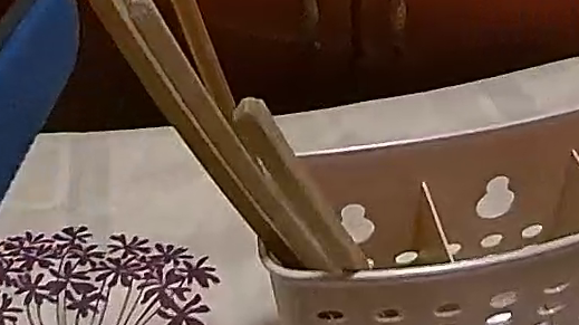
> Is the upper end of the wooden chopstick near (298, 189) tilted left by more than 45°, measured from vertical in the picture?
No
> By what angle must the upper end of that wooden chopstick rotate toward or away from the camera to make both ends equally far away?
Turn it away from the camera by 33°
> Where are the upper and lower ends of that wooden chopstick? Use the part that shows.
(237, 103) and (362, 271)
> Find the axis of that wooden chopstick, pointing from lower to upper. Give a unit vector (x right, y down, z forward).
[-0.48, -0.72, -0.50]
